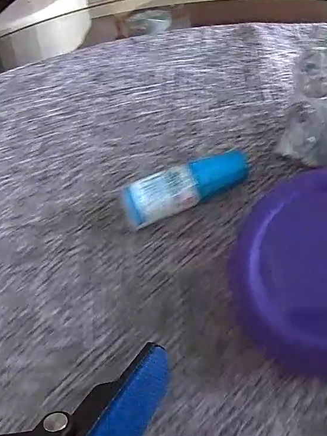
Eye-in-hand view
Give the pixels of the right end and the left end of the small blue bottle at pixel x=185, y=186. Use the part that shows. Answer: x=247, y=162 and x=124, y=211
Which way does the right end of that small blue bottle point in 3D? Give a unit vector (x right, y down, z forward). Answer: x=0.91, y=-0.38, z=0.17
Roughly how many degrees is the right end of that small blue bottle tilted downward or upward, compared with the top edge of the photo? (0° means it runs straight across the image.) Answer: Upward by 22°.
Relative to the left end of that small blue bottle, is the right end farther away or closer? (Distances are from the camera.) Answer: Farther away.
